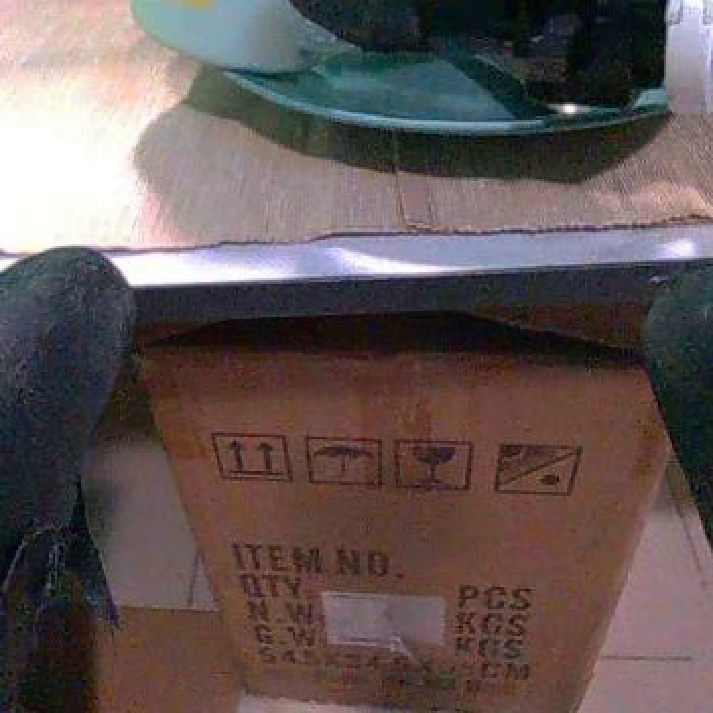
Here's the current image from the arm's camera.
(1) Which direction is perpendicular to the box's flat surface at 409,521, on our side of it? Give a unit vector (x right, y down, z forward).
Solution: (-0.07, 0.77, -0.64)
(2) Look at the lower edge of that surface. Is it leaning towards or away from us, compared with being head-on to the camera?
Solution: away
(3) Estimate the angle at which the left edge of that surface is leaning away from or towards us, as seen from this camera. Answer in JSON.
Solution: {"direction": "away", "degrees": 4}
